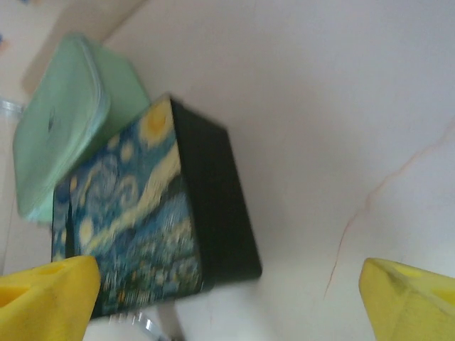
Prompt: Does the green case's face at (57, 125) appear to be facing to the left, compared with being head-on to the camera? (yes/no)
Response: Yes

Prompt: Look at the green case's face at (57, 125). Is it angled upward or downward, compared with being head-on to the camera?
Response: Up

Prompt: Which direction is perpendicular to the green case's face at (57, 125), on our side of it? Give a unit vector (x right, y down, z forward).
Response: x=-0.59, y=-0.19, z=-0.78

